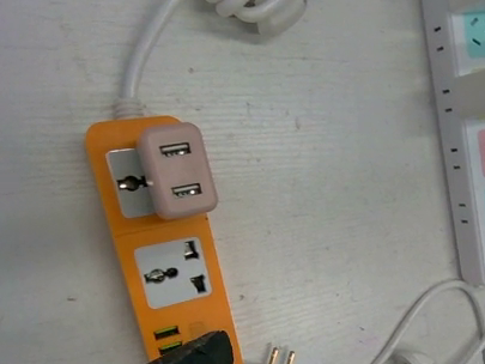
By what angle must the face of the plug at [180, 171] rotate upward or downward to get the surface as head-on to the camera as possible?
turn it down by 4 deg
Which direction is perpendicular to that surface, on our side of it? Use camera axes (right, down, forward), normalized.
x=0.21, y=-0.06, z=-0.98
